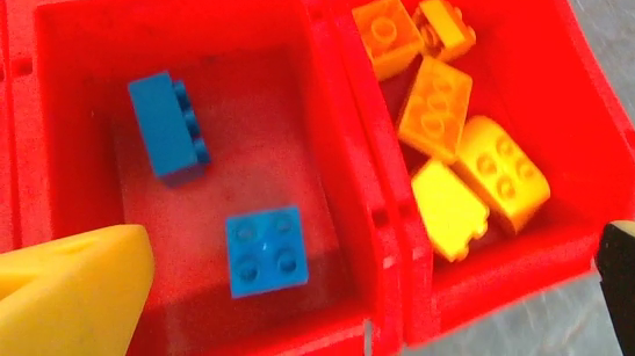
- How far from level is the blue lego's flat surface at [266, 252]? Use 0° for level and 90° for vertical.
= 2 degrees
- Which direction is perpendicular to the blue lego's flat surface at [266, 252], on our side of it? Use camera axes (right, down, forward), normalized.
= [0.11, -0.13, -0.99]
